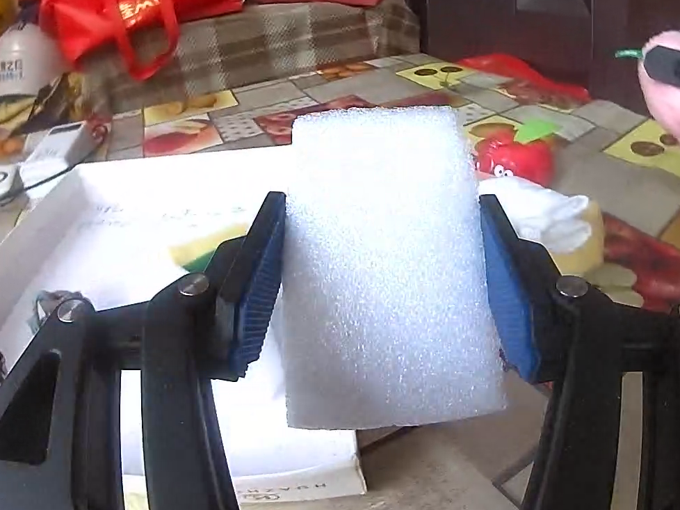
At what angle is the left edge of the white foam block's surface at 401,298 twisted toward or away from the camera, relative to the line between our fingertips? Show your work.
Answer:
Normal (right, down, forward): (-0.05, -0.19, -0.98)
Line between the fingertips: (1.00, 0.02, -0.08)
Result: 1 degree toward
